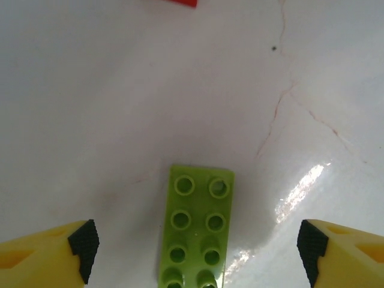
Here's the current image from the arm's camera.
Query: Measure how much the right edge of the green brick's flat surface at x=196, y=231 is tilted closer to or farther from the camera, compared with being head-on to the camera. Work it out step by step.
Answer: Normal (right, down, forward): (0.05, 0.02, -1.00)
Result: 4° farther
